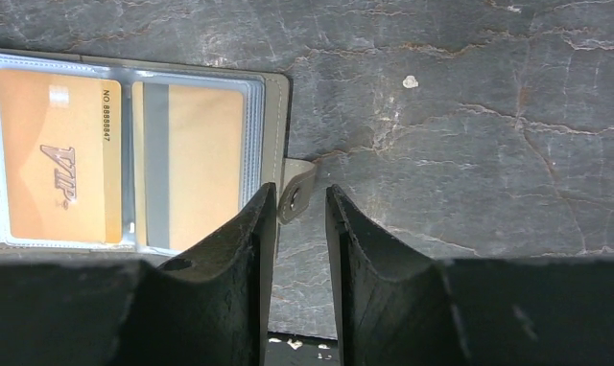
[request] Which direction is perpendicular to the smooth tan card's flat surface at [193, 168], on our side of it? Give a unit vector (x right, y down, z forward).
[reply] (-0.04, 0.29, -0.96)
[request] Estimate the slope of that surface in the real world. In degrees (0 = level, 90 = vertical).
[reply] 2 degrees
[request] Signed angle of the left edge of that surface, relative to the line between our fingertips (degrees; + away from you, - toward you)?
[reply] 3
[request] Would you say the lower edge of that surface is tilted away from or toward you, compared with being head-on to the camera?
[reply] Away
